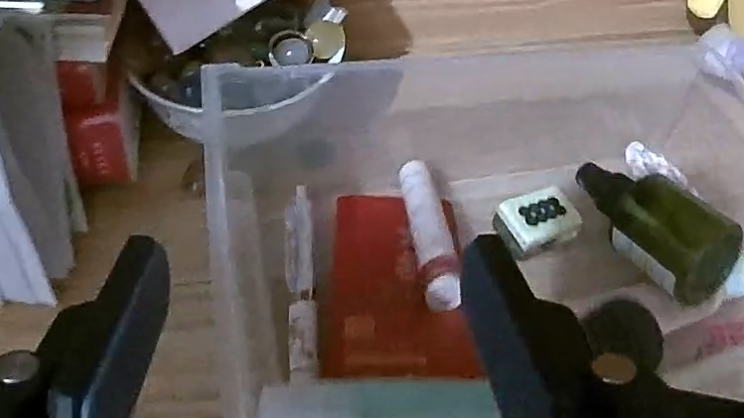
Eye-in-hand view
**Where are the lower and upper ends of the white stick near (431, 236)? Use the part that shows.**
(449, 311) and (411, 160)

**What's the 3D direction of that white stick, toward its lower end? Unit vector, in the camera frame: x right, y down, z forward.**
(0.11, 0.67, -0.73)

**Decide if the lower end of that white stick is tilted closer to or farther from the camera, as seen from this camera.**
closer

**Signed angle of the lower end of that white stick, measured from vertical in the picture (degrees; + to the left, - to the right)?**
-14

